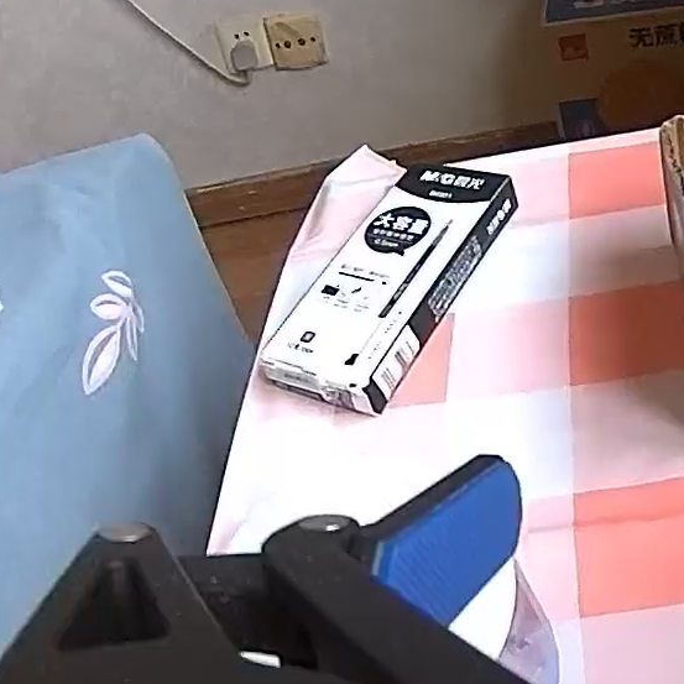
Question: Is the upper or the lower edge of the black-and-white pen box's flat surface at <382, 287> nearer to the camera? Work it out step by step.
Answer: Normal (right, down, forward): (-0.32, -0.68, -0.66)
Result: the lower edge

